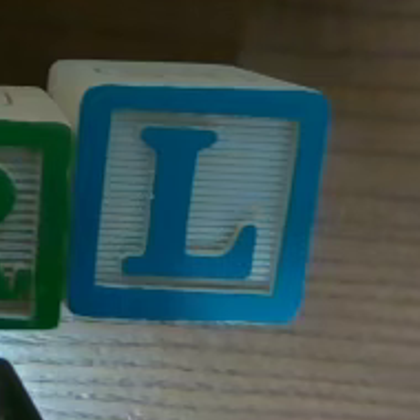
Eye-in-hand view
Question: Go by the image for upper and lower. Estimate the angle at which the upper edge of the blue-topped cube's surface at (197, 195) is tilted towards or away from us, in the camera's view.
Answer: Towards us by 16 deg.

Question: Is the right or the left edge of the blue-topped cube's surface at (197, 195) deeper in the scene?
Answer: The right edge.

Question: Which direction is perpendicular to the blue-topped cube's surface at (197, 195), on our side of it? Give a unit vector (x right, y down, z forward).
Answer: [0.33, 0.28, -0.90]

